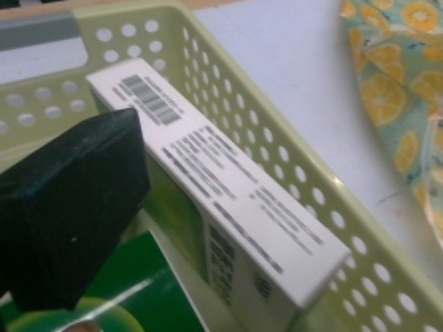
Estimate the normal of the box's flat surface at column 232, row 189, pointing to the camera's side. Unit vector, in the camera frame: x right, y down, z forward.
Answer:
x=-0.01, y=-0.59, z=-0.81
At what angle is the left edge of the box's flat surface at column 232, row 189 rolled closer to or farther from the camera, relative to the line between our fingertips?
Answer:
closer to the camera by 10 degrees
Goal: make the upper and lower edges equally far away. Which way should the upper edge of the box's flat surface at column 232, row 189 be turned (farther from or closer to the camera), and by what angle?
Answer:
turn it closer to the camera by 32 degrees
